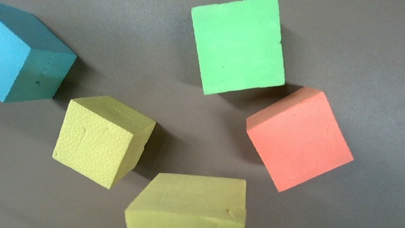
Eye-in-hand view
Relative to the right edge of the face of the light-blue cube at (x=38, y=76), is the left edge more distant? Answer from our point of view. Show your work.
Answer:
Normal (right, down, forward): x=0.74, y=0.67, z=-0.05
Result: no
